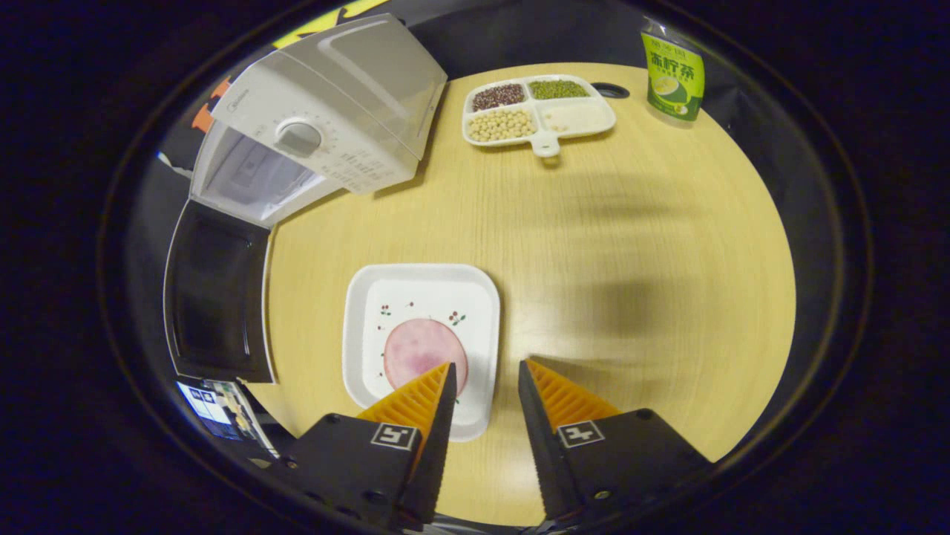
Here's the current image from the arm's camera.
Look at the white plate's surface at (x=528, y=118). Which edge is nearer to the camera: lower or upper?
Lower.
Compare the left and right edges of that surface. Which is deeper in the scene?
Left.
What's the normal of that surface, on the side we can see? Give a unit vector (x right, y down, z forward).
(-0.33, -0.24, -0.91)
